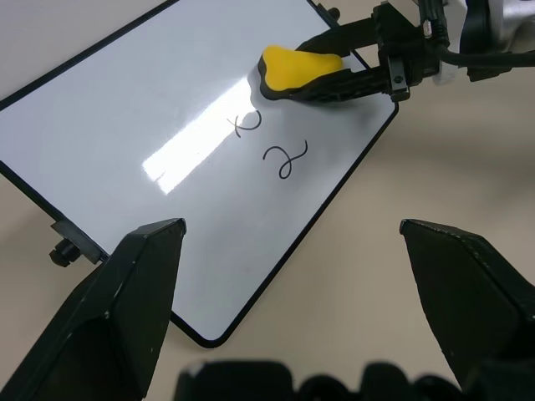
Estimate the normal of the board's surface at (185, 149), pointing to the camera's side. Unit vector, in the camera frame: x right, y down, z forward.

(0.39, -0.20, -0.90)

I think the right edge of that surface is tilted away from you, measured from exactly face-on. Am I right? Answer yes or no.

Yes

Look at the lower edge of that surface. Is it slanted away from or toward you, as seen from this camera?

Toward

